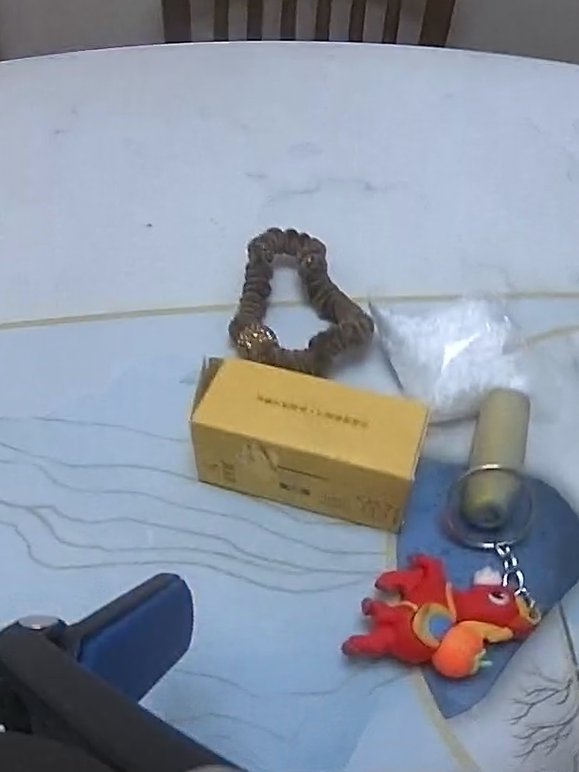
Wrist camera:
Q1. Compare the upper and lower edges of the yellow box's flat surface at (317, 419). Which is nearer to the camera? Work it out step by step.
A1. Normal (right, down, forward): (-0.01, -0.65, -0.76)
Result: the lower edge

